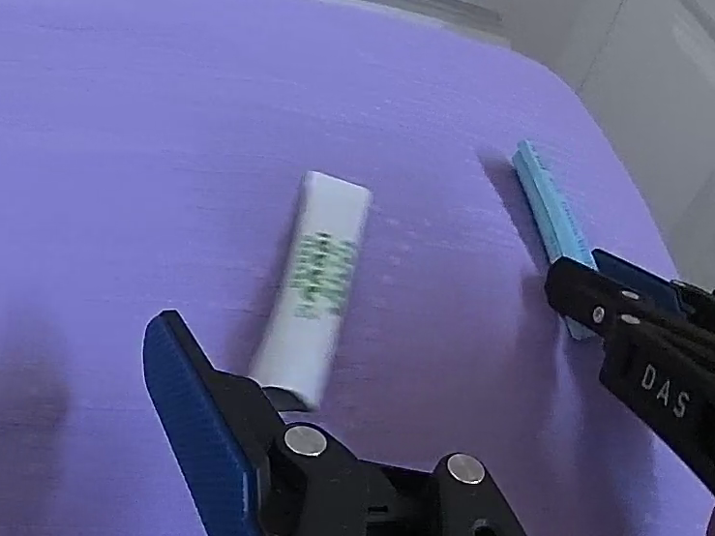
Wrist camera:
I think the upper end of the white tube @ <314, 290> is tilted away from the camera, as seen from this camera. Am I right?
Yep
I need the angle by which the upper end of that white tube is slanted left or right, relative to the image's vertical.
Right by 15 deg
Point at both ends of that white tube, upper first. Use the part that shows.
<339, 176> and <281, 402>
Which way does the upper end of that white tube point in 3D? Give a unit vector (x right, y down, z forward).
[0.10, -0.65, 0.76]
